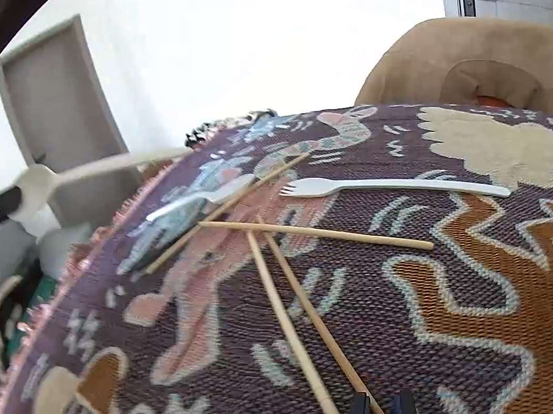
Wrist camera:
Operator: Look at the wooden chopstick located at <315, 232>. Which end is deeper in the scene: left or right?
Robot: left
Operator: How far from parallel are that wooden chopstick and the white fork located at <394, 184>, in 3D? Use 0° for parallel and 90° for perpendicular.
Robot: 9°
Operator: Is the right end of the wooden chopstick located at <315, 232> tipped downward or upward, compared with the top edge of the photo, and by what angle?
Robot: down by 6°
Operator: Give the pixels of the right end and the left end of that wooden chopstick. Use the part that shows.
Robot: <433, 248> and <197, 223>
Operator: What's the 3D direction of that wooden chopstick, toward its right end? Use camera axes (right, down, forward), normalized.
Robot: x=0.75, y=0.04, z=-0.66
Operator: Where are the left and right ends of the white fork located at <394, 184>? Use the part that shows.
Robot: <278, 189> and <510, 191>
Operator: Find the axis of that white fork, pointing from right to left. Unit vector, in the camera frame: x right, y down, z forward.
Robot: x=-0.83, y=0.04, z=0.55
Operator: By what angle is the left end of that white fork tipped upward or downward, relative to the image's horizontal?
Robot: 0°
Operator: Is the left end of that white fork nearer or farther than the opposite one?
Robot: farther
